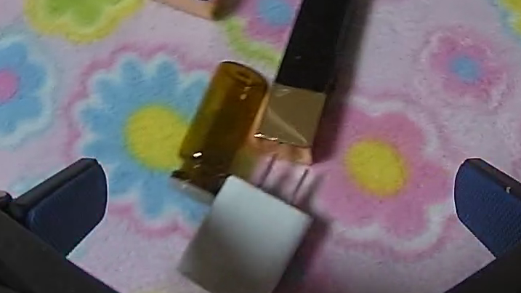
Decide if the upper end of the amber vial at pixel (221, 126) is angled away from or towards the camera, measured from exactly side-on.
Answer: Away
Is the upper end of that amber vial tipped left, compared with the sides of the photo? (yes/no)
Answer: No
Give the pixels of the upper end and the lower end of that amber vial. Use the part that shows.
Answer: (246, 65) and (196, 187)
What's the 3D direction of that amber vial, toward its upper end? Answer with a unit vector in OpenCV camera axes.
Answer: x=0.35, y=-0.91, z=0.24
